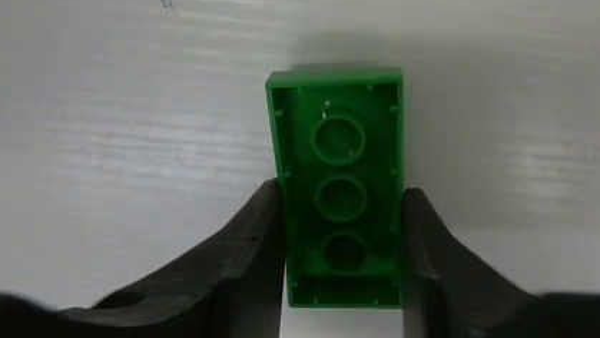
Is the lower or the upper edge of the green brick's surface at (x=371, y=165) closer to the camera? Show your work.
Normal (right, down, forward): [-0.11, 0.36, -0.93]
Result: Upper

